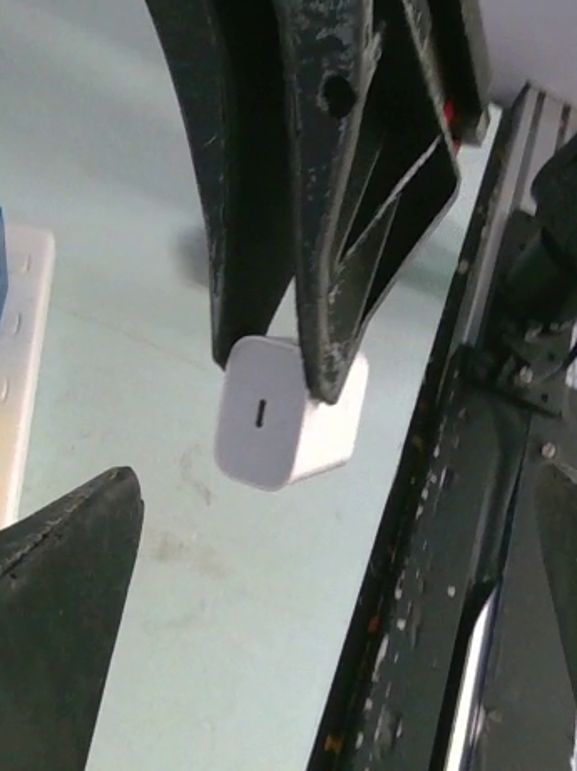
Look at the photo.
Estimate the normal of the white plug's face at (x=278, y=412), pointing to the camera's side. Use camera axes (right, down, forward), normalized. x=-0.43, y=0.11, z=-0.90
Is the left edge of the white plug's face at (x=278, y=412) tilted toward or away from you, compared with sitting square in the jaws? Away
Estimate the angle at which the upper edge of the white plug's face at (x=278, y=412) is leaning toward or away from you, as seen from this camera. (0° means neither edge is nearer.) 9° toward
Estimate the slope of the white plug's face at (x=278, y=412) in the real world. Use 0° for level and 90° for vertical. 55°
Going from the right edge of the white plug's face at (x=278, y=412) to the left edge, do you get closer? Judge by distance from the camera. No
